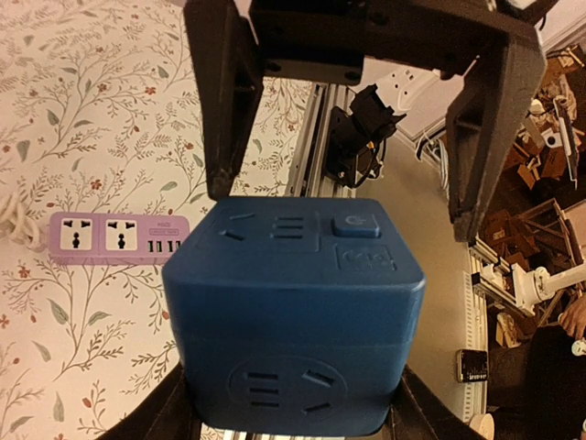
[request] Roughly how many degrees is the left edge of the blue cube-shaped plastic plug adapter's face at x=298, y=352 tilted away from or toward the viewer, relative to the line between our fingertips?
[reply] 3 degrees away
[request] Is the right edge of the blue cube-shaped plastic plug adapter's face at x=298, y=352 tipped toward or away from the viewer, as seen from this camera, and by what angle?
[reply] 3 degrees toward
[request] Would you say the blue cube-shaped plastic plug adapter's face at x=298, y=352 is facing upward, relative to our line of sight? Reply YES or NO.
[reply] NO
